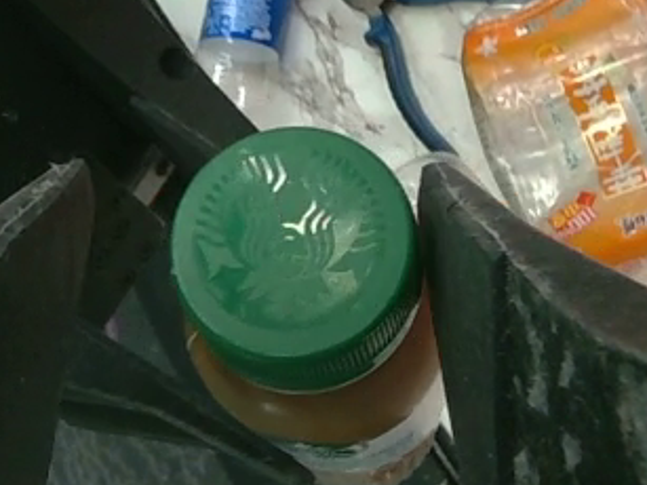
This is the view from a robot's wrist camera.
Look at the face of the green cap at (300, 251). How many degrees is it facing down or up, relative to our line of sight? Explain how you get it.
Normal (right, down, forward): (-0.14, -0.32, -0.94)
Result: up by 18°
